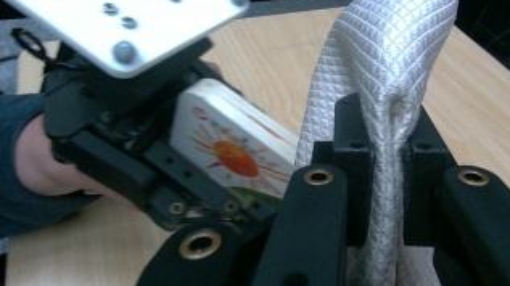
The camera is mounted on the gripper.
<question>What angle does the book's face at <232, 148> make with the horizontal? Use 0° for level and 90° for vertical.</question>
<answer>84°</answer>
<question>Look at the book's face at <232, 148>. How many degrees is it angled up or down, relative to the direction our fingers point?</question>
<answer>15° down</answer>
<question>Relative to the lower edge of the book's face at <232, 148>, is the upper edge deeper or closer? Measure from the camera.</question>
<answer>closer</answer>
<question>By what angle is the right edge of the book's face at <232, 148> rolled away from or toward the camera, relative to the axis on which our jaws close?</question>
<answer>22° toward</answer>
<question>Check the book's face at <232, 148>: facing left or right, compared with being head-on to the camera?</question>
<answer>left</answer>
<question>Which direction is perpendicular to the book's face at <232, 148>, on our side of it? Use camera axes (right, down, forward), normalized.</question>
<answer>(-0.54, 0.57, -0.62)</answer>
